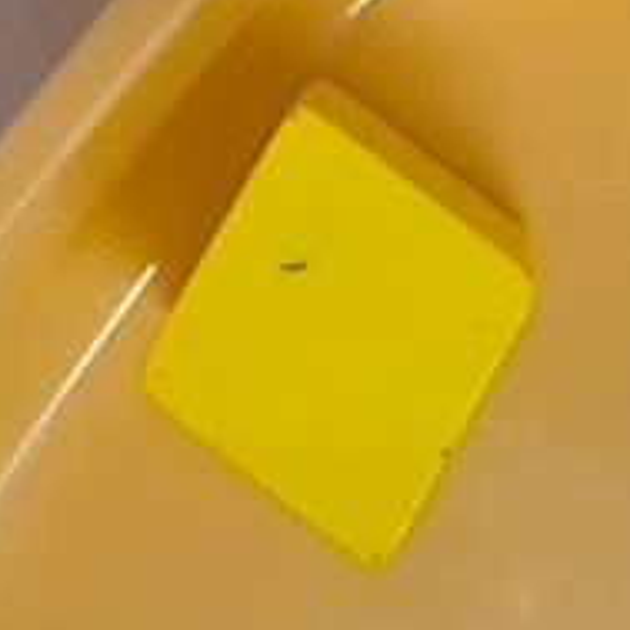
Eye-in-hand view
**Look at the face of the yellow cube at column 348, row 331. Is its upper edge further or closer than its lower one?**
closer

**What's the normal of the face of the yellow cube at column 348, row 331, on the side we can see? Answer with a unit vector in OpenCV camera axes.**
(-0.04, 0.19, -0.98)

